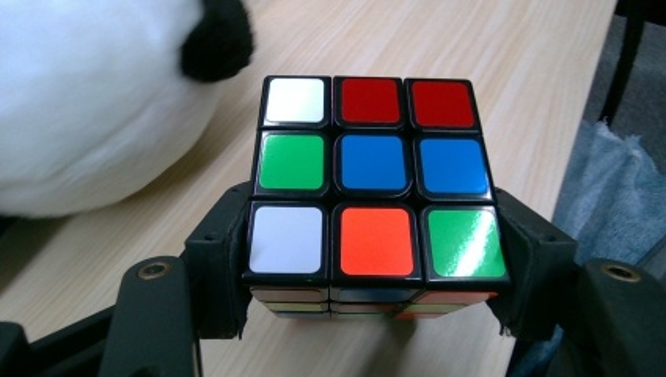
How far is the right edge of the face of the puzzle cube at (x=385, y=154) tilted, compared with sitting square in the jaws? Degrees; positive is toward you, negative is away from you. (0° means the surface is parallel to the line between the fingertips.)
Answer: 0
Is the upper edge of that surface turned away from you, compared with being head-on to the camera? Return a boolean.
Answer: true
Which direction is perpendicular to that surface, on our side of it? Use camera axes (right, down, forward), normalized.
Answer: [0.00, -0.42, -0.91]
